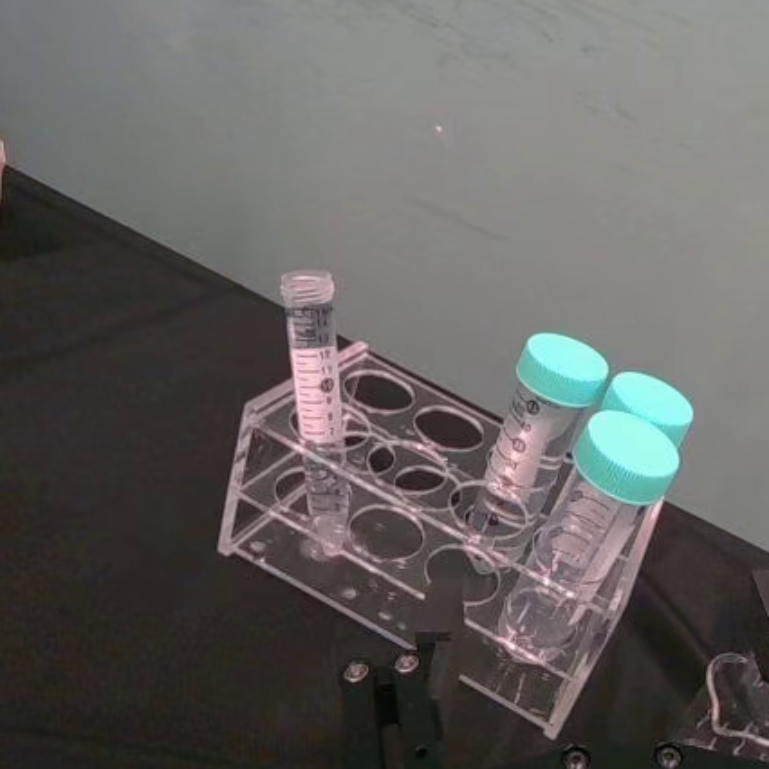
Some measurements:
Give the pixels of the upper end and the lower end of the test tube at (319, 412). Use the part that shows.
(307, 271) and (331, 555)

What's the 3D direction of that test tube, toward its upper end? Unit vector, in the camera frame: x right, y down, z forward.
(-0.05, -0.93, -0.36)

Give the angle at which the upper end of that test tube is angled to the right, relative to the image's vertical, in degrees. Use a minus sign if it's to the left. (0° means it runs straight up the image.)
-5

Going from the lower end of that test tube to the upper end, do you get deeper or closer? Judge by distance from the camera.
Closer

